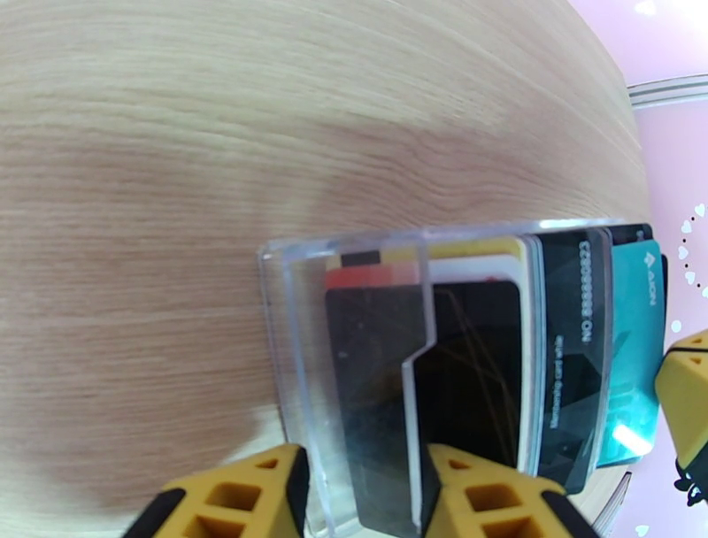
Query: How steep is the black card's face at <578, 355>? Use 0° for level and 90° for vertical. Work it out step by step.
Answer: Normal (right, down, forward): (-0.16, 0.04, -0.99)
Up: (0.55, -0.01, -0.83)
Result: 43 deg
